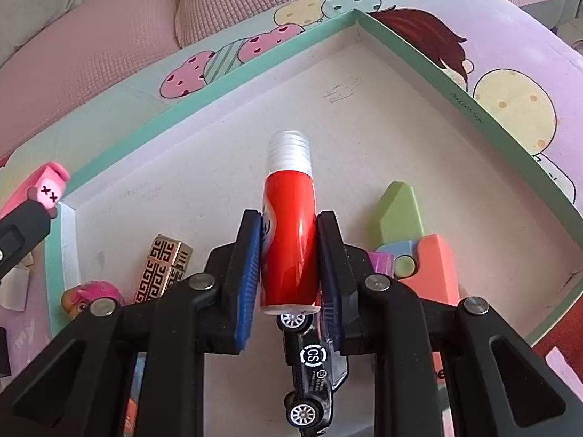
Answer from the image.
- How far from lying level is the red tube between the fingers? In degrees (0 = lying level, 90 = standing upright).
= 4°.
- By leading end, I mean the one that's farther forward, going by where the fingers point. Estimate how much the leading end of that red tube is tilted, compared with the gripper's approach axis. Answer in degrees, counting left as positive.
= 0
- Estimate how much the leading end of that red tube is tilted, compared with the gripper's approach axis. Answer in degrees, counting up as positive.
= 34
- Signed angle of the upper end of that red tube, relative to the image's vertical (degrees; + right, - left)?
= -1
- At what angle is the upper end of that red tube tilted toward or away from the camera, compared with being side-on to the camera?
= Away by 28°.
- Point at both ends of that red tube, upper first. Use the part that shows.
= (288,130) and (291,314)
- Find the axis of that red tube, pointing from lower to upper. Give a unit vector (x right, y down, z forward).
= x=-0.02, y=-0.89, z=0.45
